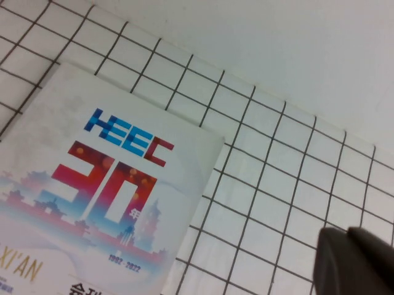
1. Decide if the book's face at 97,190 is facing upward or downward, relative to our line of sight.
up
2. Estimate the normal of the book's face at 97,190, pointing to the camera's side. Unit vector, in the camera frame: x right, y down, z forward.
[0.28, -0.41, -0.87]
